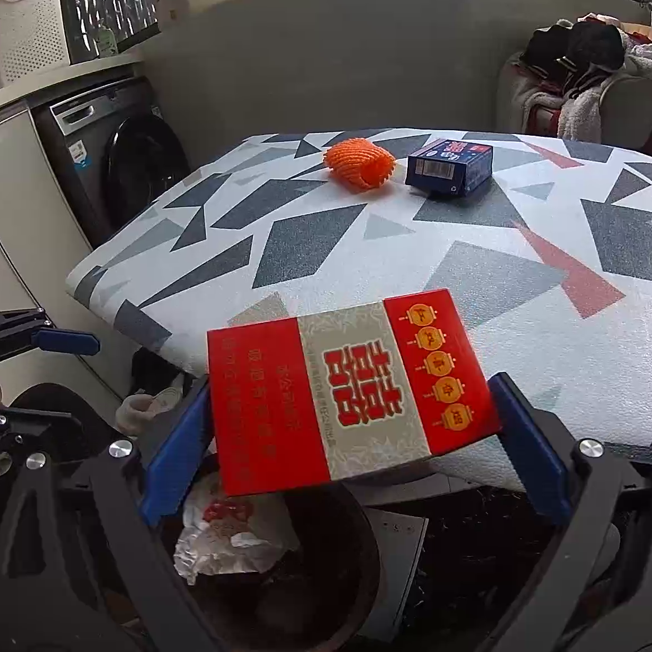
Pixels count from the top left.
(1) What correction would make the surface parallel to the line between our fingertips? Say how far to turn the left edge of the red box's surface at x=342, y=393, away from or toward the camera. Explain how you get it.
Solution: Normal (right, down, forward): [-0.02, -0.47, -0.88]
Line between the fingertips: [1.00, 0.01, -0.08]
Result: Turn it 3° away from the camera
